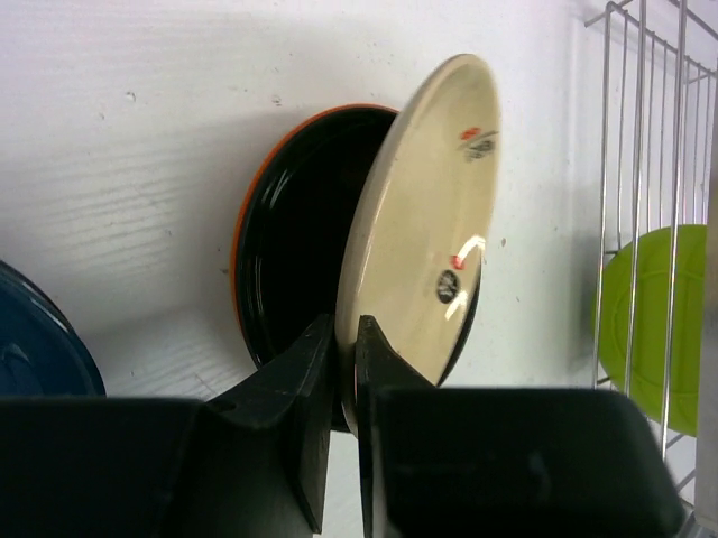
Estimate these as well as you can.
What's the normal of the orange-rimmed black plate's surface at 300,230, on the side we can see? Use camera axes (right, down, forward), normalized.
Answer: (0.59, 0.05, -0.80)
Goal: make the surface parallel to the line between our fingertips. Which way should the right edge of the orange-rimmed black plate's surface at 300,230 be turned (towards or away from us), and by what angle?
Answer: turn it 37 degrees towards us
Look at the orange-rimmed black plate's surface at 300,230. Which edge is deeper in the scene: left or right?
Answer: right
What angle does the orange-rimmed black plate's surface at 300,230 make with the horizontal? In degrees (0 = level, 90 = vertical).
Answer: 1 degree
